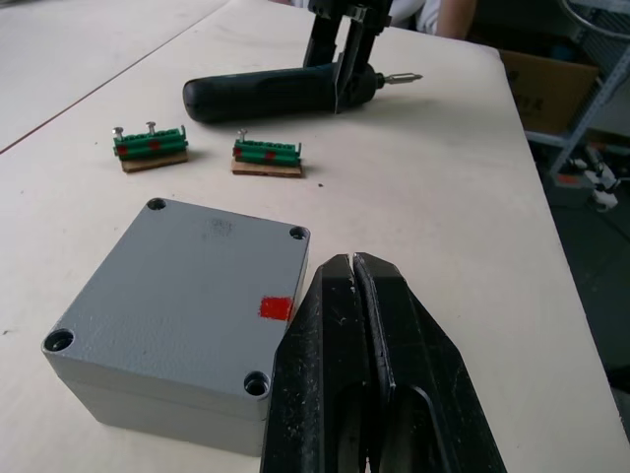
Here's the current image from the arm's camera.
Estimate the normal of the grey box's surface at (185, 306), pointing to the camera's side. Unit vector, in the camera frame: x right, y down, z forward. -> x=0.12, y=-0.71, z=-0.70
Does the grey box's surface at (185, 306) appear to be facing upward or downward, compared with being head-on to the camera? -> upward
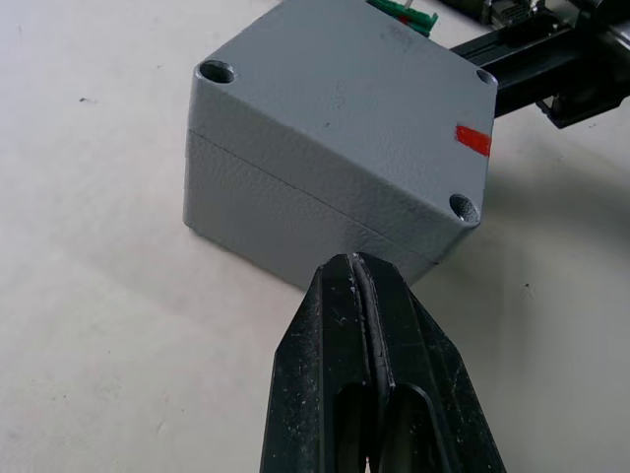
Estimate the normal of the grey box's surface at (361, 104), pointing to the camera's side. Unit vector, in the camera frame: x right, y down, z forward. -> x=0.32, y=-0.54, z=-0.78
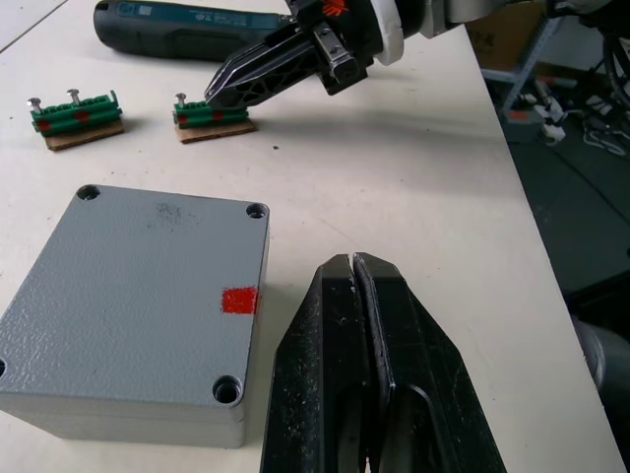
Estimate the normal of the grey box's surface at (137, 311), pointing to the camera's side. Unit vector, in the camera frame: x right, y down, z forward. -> x=0.13, y=-0.62, z=-0.77
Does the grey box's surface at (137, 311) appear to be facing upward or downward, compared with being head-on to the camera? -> upward
